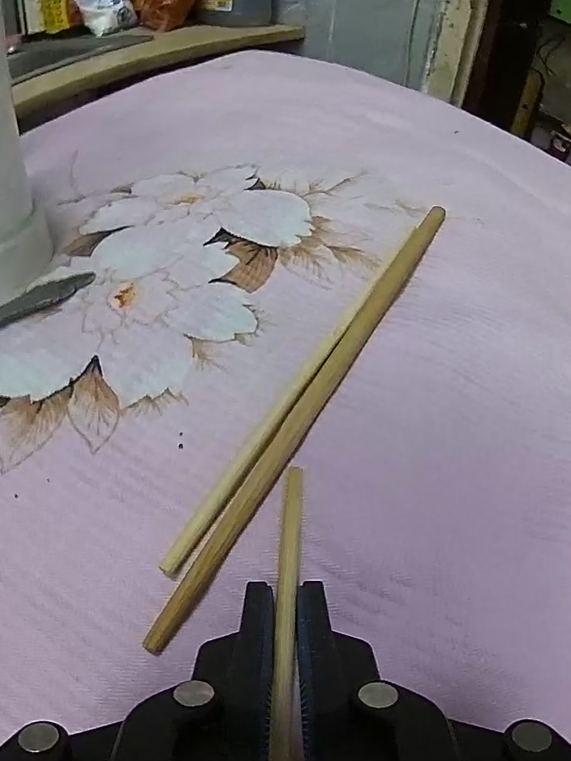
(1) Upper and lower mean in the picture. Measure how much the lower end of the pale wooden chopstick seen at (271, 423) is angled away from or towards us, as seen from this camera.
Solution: 38° towards us
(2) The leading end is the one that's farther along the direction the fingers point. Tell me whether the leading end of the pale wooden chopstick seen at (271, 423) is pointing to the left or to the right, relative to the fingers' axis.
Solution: To the right
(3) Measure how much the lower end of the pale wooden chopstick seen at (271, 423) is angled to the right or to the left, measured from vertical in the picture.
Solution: 36° to the left
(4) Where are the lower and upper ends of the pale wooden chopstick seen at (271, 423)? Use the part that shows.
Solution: (164, 573) and (379, 275)
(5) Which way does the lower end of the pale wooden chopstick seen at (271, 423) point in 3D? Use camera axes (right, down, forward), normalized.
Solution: (-0.48, 0.63, -0.61)
